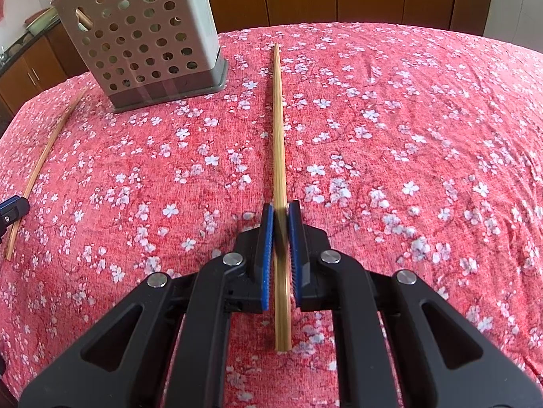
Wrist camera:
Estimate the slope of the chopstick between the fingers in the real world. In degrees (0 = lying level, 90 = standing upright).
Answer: 0°
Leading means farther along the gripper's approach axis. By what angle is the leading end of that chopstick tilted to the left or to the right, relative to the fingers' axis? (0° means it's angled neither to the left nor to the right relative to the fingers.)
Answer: 2° to the left
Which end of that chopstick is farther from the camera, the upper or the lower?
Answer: the upper end
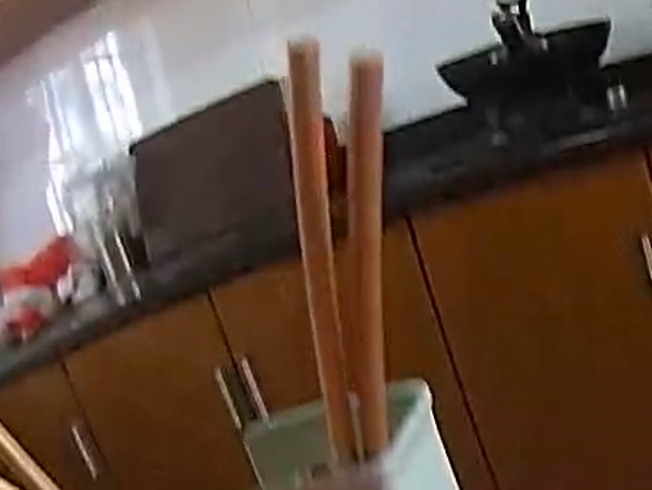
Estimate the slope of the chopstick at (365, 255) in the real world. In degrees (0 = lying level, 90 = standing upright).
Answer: 64°
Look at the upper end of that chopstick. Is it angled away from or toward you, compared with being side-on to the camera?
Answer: toward me
